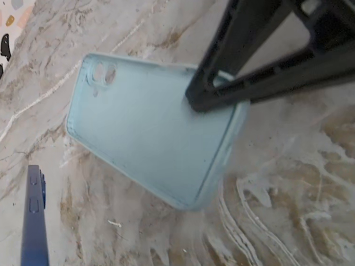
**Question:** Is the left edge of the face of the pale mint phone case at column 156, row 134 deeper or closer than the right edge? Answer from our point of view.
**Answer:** Deeper

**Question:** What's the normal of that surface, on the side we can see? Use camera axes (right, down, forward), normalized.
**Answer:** (-0.58, -0.17, -0.79)

